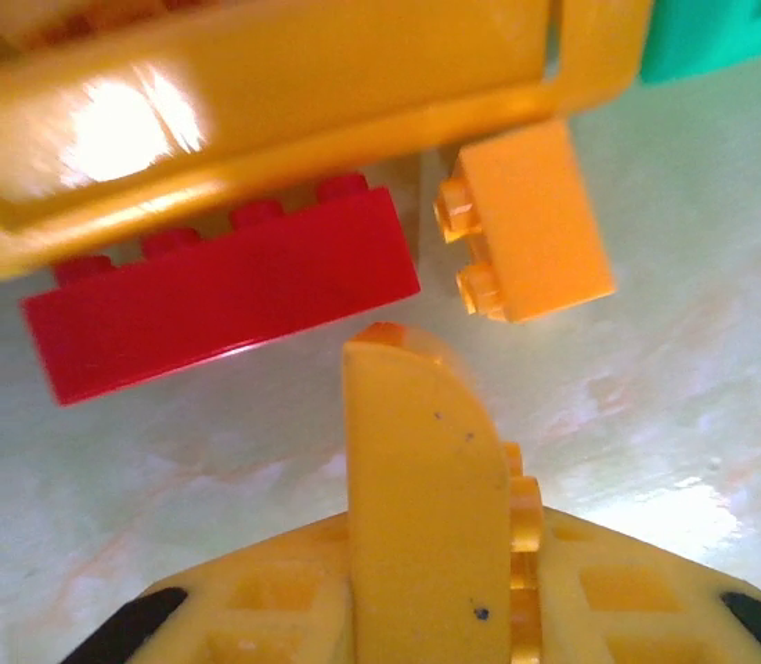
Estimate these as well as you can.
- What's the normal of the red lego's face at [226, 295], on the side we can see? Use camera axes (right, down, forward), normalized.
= [-0.06, 0.04, -1.00]
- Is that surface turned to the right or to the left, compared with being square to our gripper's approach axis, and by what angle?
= 5 deg to the right
